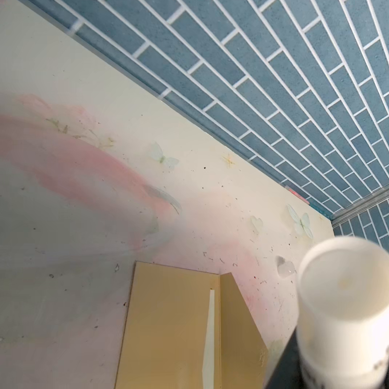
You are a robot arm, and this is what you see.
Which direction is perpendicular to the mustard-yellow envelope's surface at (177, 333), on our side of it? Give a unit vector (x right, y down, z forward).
(0.61, -0.45, -0.65)
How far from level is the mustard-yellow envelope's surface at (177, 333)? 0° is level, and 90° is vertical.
1 degree
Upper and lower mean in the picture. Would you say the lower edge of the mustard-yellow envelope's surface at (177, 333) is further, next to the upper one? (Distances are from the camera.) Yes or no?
no
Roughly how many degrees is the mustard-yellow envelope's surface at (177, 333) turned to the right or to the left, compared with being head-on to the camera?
to the right by 34 degrees
